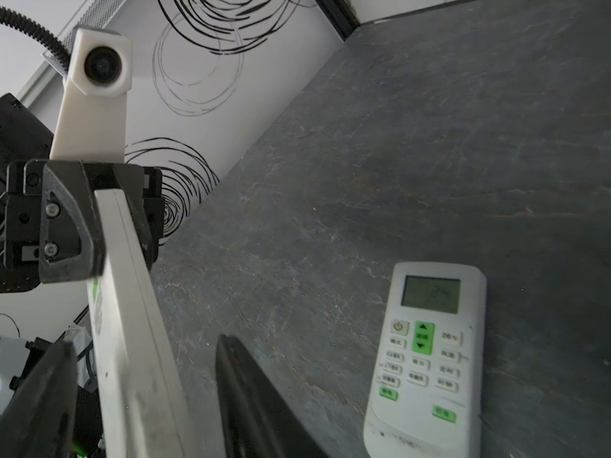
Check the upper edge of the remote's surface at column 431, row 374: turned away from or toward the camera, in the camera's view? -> Away from the camera.
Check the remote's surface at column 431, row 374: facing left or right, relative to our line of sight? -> Left.
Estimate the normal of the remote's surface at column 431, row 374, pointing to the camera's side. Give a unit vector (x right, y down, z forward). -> x=-0.49, y=-0.58, z=-0.65
